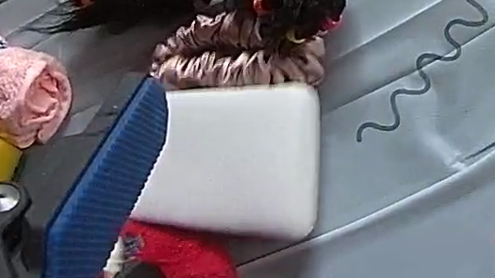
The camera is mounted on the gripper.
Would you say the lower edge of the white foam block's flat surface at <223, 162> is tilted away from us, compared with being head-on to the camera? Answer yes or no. No.
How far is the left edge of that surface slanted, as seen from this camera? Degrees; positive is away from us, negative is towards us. 35
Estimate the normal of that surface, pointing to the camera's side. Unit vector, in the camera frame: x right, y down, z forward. x=-0.52, y=-0.31, z=-0.79
